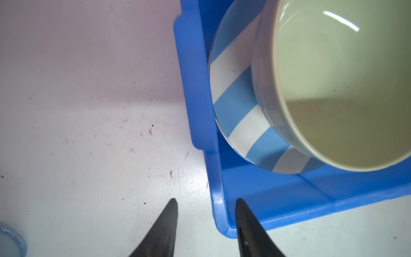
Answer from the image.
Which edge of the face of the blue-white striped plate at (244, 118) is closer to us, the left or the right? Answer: the left edge
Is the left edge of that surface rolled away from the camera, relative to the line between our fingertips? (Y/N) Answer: N
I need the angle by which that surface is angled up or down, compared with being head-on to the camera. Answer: 3 degrees down
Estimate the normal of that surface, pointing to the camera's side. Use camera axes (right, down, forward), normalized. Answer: [0.19, 0.10, -0.98]
